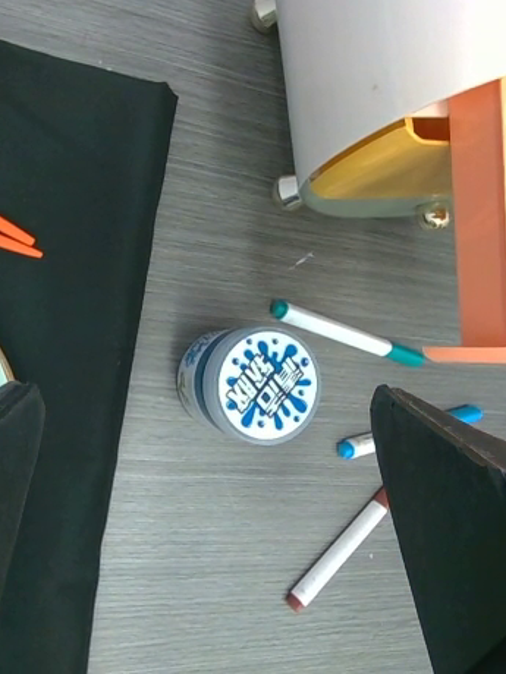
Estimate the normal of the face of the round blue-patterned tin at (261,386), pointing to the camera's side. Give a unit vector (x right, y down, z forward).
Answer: [0.40, -0.02, -0.92]
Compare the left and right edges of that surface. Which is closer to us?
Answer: left
